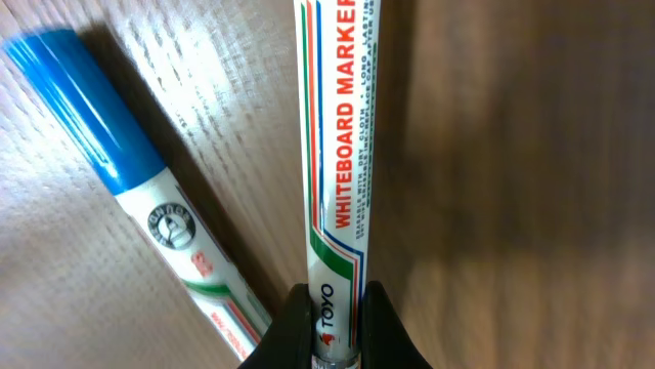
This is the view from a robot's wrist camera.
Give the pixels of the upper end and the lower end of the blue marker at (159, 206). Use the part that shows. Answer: (35, 31) and (259, 346)
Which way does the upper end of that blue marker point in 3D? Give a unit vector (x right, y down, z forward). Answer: x=-0.41, y=-0.84, z=-0.35
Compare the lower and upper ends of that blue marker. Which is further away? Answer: Lower
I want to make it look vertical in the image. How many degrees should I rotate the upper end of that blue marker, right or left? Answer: Turn it right by 35°
